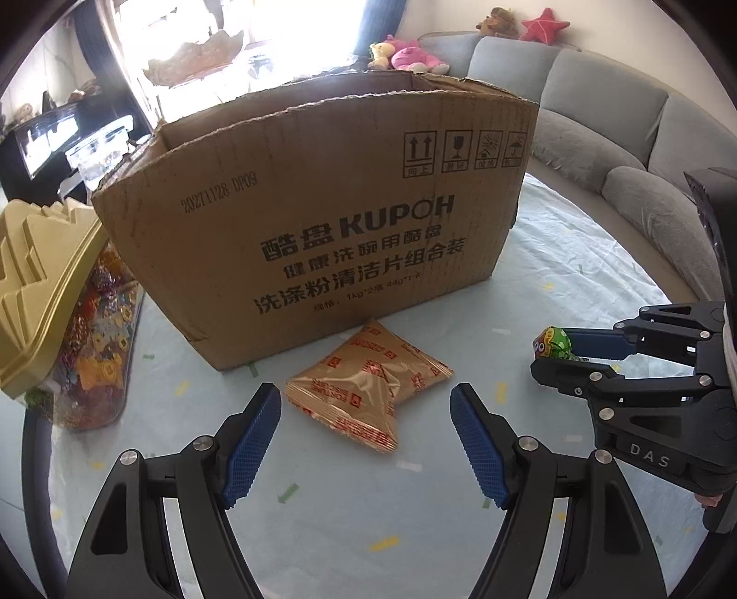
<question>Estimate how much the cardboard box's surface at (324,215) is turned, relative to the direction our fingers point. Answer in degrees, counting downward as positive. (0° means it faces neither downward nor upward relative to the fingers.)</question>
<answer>37</answer>
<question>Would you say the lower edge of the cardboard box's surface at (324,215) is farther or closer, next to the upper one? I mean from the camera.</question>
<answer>Farther</answer>
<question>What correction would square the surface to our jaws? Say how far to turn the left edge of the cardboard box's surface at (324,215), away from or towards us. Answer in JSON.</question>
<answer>{"turn": "away", "degrees": 21}</answer>
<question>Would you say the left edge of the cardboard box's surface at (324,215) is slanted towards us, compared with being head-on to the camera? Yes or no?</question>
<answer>Yes</answer>
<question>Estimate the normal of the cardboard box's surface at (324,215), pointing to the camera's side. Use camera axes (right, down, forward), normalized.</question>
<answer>(0.36, 0.71, -0.60)</answer>
